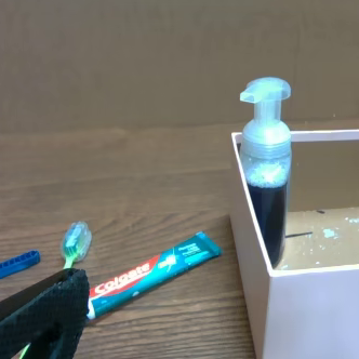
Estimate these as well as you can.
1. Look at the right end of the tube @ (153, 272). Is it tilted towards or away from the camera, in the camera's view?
away
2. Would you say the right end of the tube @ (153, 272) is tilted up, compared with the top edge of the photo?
yes
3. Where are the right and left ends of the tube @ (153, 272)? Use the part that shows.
(216, 240) and (82, 310)
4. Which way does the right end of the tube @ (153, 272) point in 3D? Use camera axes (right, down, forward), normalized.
[0.82, -0.29, 0.49]
